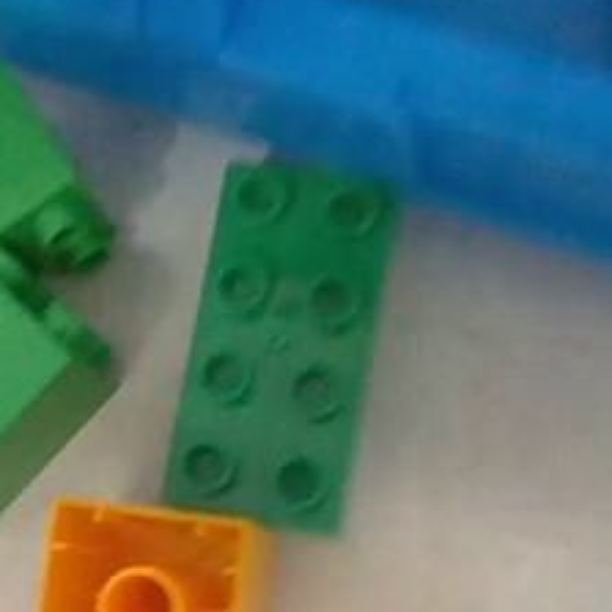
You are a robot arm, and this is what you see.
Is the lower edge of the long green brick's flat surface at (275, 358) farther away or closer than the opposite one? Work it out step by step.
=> Normal (right, down, forward): (-0.07, -0.28, -0.96)
Result: closer
